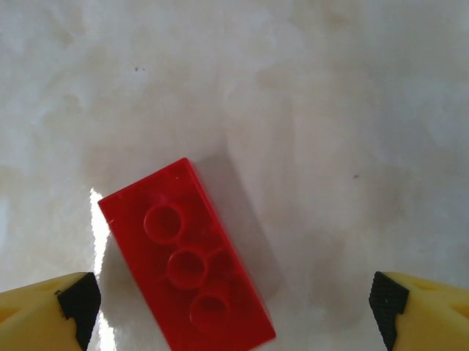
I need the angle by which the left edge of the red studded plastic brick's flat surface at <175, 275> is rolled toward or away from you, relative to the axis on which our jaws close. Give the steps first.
Normal (right, down, forward): x=0.02, y=0.00, z=-1.00
Line between the fingertips: x=1.00, y=0.00, z=0.00
Result: 1 deg toward
